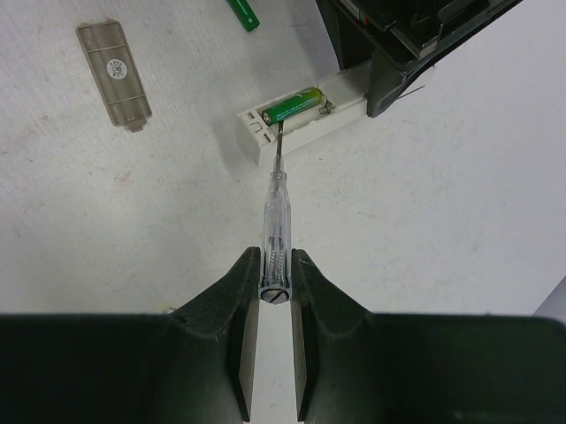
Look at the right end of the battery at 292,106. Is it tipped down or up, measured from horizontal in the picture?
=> up
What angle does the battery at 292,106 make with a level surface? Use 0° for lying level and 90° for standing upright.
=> 3 degrees
